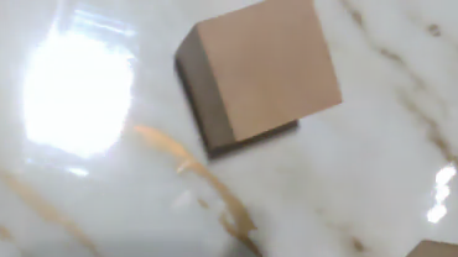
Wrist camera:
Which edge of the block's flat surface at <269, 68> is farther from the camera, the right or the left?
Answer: the right edge
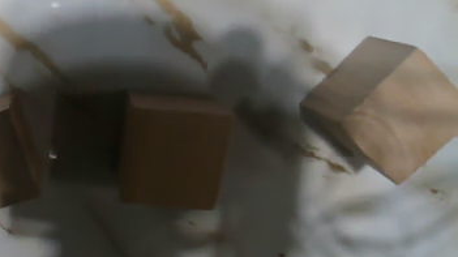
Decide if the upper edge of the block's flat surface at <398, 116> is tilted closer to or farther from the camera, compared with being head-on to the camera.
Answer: closer to the camera
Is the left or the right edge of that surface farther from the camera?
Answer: the right edge
